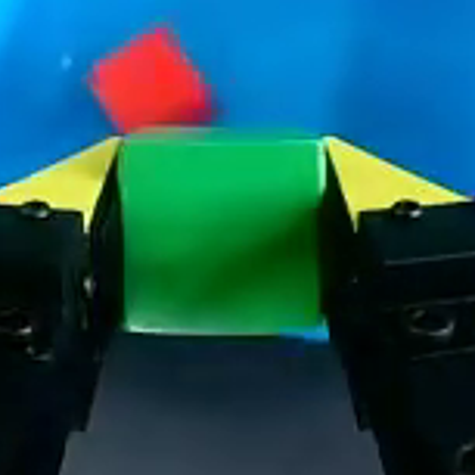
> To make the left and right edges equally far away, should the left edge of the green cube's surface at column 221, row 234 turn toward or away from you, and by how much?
turn it away from me by 3°
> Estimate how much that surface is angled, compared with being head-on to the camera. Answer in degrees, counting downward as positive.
12
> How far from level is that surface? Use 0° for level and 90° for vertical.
24°
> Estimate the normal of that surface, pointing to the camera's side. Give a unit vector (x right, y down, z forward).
[0.07, 0.22, -0.97]
